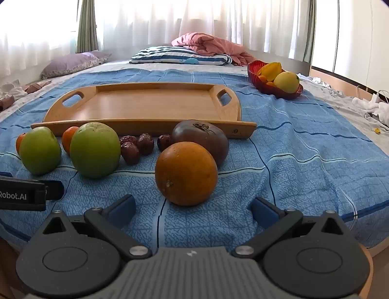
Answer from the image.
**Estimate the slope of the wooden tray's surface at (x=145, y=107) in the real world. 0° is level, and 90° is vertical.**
1 deg

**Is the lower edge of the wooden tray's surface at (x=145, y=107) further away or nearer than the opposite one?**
Nearer

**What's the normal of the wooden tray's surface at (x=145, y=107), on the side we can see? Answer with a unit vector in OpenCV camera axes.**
(0.06, -0.84, -0.54)

